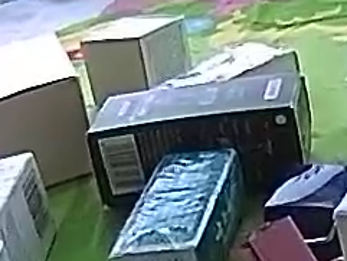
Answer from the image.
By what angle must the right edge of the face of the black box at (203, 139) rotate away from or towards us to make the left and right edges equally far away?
Turn it 11° away from us
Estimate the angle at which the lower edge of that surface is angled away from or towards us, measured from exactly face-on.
24° away from us
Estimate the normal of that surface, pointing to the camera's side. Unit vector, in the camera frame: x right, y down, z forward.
(-0.19, 0.40, -0.90)
